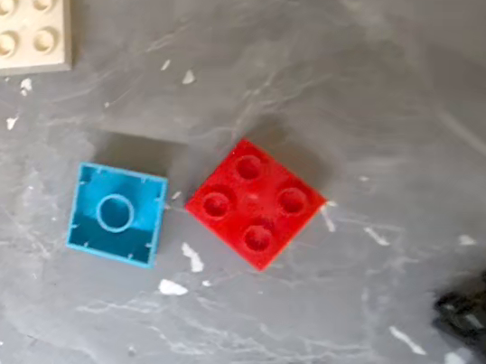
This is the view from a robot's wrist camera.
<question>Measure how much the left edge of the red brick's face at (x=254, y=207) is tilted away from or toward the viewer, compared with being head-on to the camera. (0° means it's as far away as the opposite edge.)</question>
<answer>Toward by 8 deg.</answer>
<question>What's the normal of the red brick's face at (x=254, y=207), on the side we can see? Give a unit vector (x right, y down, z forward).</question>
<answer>(0.12, -0.01, -0.99)</answer>
